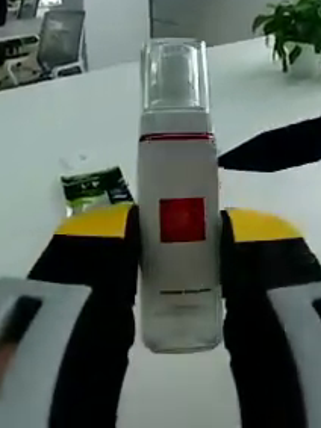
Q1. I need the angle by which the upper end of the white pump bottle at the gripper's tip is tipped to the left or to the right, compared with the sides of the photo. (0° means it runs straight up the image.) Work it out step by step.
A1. Ends: upper (172, 39); lower (182, 351)
Result: To the left by 2 deg.

